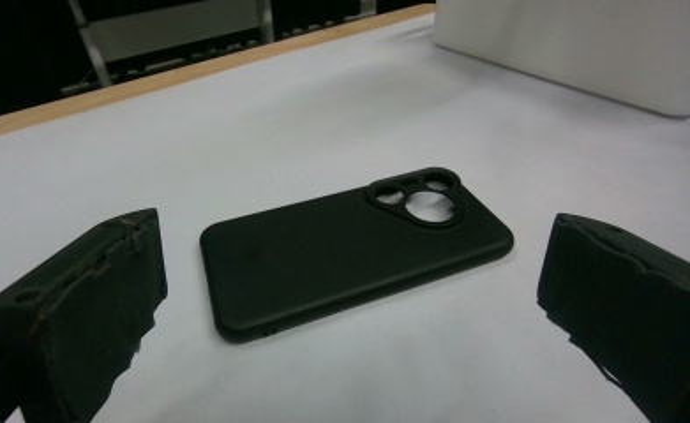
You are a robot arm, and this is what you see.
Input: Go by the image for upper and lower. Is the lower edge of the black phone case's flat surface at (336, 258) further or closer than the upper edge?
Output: Closer
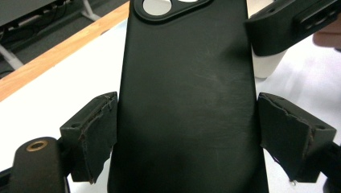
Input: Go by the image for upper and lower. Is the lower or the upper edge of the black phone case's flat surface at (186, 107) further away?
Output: The upper edge
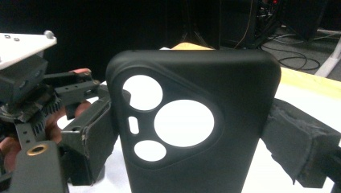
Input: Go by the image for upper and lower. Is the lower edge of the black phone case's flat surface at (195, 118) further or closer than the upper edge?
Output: Further
